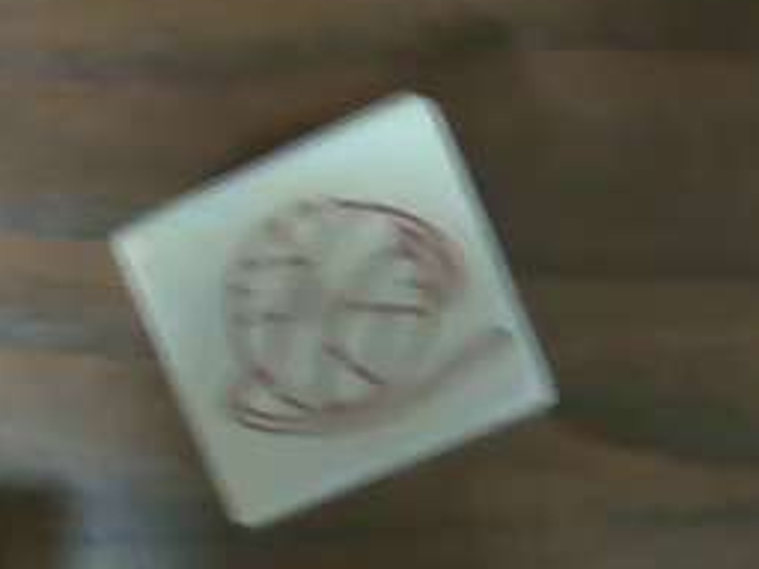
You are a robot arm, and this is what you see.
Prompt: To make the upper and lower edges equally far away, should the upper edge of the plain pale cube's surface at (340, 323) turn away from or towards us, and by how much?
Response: Turn it towards us by 3°

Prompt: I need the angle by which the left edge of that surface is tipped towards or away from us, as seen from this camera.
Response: Towards by 3°

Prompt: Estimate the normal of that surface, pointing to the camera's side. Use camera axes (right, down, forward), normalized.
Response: [0.10, -0.09, -0.99]

